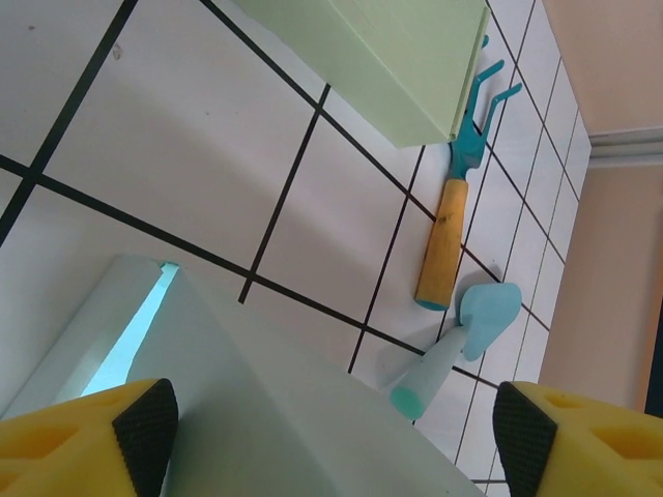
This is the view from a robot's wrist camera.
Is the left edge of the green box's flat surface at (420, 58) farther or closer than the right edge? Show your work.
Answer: Normal (right, down, forward): x=0.70, y=0.10, z=-0.71
Result: Closer
